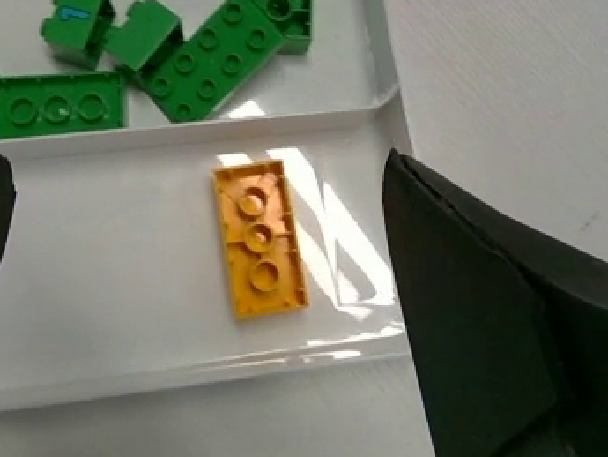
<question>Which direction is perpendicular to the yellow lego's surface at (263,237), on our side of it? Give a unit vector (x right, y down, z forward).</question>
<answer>(0.10, -0.07, -0.99)</answer>
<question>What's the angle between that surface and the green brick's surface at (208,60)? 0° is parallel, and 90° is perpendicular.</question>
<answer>22°.</answer>
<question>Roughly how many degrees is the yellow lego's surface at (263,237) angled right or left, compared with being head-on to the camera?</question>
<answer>Right by 3°.</answer>
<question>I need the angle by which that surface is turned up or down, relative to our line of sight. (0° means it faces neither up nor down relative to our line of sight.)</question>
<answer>Up by 3°.</answer>
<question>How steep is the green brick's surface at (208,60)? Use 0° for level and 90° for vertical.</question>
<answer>22°.</answer>
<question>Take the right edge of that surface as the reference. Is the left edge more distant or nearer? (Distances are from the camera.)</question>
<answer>More distant.</answer>
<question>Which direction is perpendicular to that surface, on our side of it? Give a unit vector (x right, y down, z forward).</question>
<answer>(-0.15, 0.21, -0.97)</answer>
